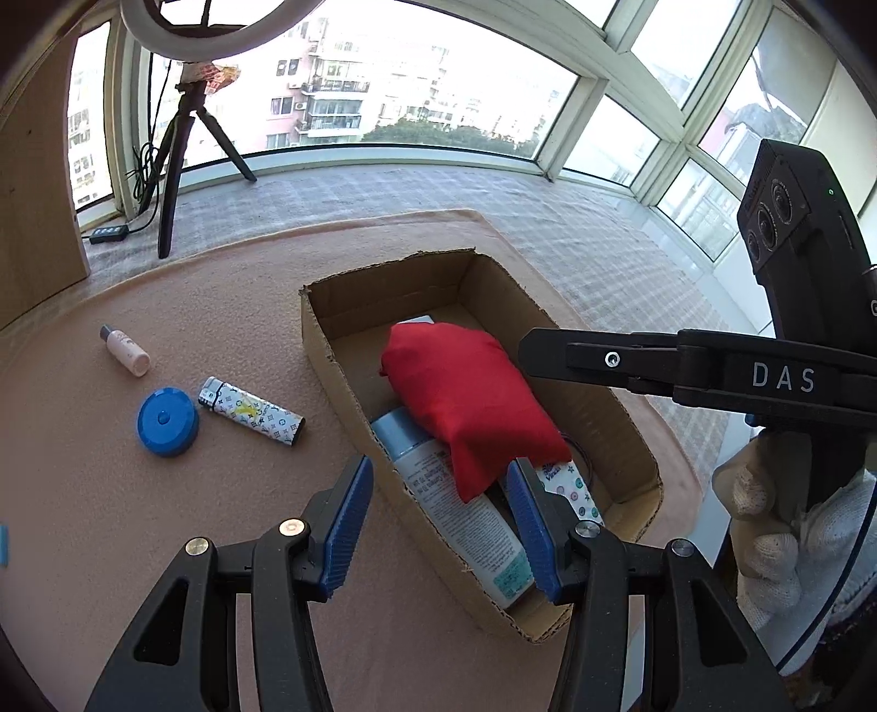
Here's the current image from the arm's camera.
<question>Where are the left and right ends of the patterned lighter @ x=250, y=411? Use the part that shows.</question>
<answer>x=202, y=387 and x=300, y=433</answer>
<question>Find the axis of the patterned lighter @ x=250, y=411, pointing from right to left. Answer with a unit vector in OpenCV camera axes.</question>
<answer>x=-0.93, y=-0.35, z=-0.08</answer>
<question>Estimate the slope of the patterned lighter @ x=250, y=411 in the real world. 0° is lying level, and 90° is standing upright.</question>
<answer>0°.</answer>
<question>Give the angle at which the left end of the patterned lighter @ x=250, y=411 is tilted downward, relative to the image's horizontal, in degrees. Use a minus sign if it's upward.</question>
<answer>-25</answer>
